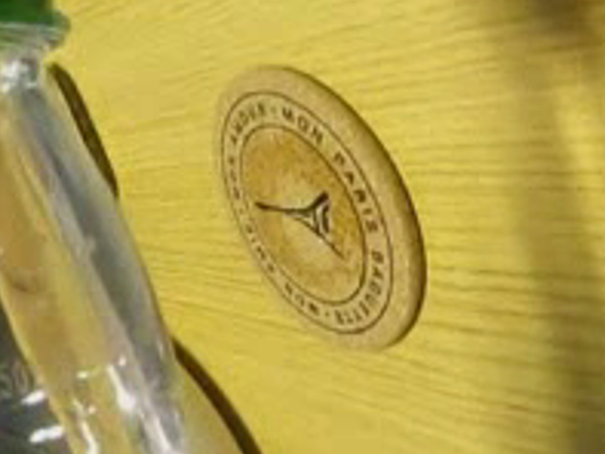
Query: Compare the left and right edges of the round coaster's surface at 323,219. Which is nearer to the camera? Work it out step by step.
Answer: Normal (right, down, forward): (-0.82, 0.33, -0.46)
Result: Right
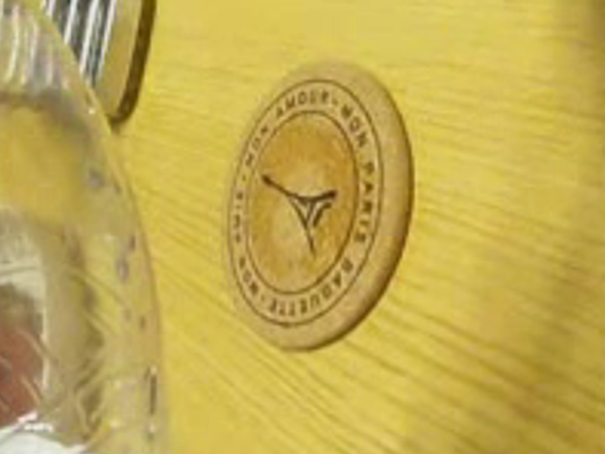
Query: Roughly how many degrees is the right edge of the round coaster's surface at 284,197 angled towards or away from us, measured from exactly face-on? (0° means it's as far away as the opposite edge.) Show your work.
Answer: Normal (right, down, forward): (-0.81, -0.17, -0.56)
Result: 57 degrees towards
